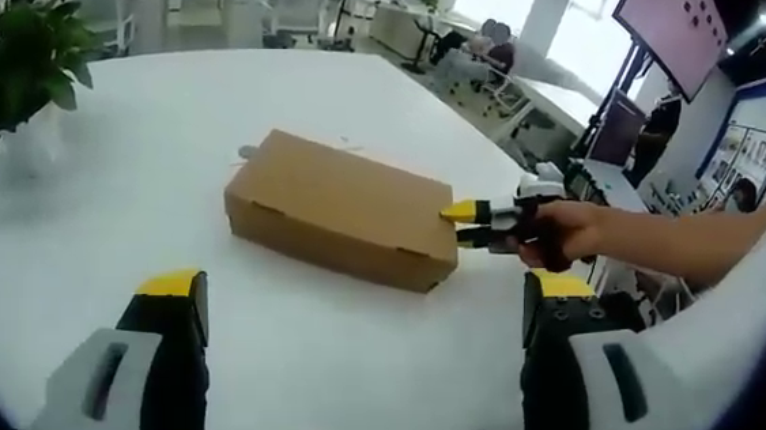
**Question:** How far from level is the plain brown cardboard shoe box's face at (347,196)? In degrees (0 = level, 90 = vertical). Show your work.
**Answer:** Normal (right, down, forward): x=0.30, y=-0.64, z=-0.71
Up: x=0.31, y=-0.64, z=-0.70
Result: 1 deg.

